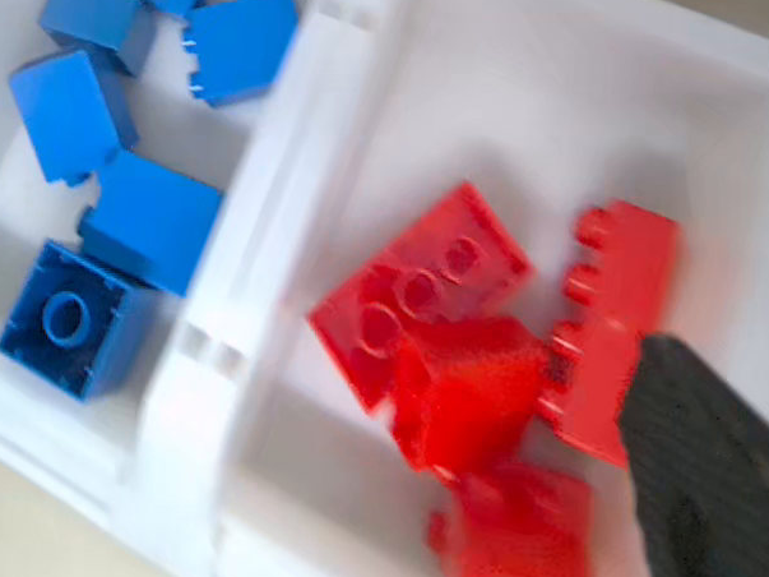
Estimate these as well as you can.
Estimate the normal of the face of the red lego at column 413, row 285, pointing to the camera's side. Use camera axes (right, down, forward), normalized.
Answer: [0.06, -0.03, -1.00]
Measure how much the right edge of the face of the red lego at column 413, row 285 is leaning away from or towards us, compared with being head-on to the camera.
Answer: Away by 5°
